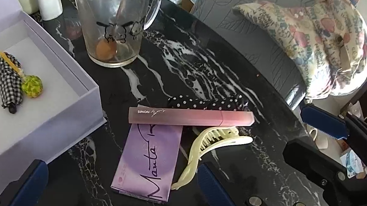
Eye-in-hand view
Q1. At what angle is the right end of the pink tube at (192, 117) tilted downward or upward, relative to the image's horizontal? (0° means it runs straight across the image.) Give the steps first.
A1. Ends: right (254, 120); left (128, 114)
Result: 3° down

